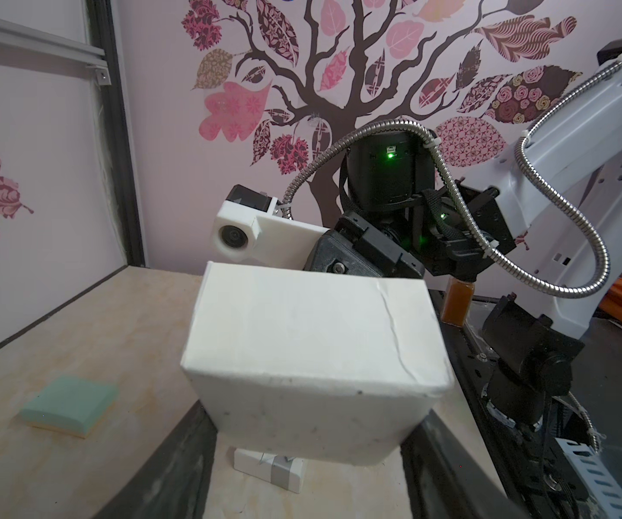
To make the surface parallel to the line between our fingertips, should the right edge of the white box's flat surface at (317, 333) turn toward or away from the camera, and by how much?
turn it 1 degree toward the camera

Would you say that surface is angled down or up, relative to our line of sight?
up

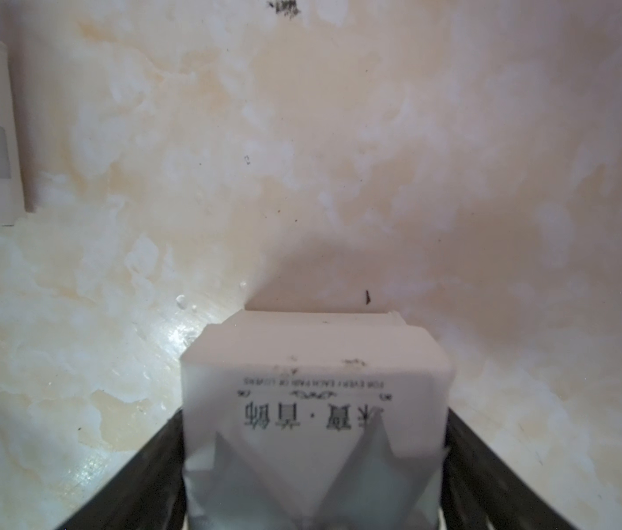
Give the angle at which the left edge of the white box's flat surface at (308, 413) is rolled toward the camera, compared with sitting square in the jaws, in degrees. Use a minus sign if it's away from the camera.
-2

